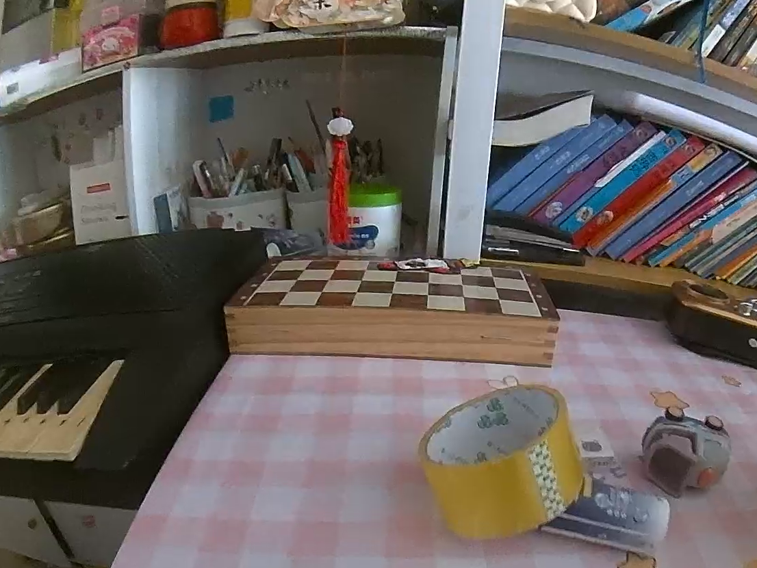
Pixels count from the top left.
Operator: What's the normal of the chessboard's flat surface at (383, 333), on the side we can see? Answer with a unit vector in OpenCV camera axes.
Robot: [-0.10, 0.25, -0.96]
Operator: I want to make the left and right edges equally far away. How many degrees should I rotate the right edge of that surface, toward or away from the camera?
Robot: turn it 6 degrees away from the camera
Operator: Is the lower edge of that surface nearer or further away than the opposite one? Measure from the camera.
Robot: further away
